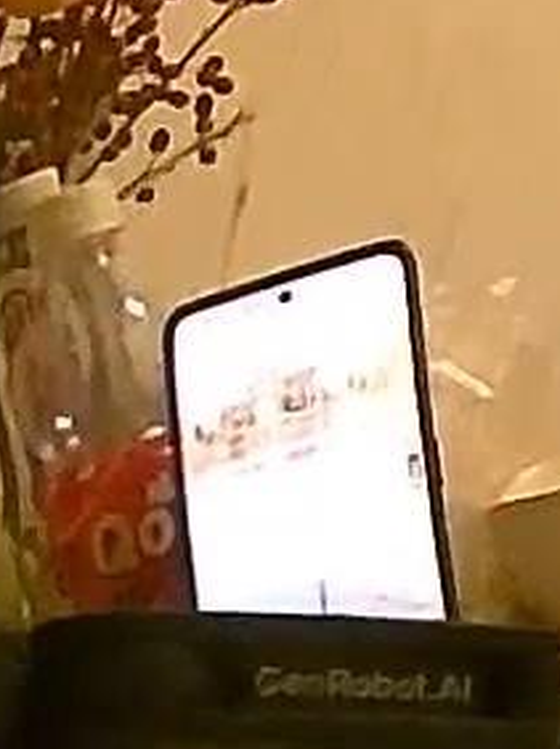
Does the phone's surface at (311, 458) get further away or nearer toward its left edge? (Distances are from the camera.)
Further away
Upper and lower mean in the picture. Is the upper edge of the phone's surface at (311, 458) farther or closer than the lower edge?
Farther
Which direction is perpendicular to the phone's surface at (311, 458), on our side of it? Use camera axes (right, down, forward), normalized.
x=-0.20, y=-0.30, z=-0.93
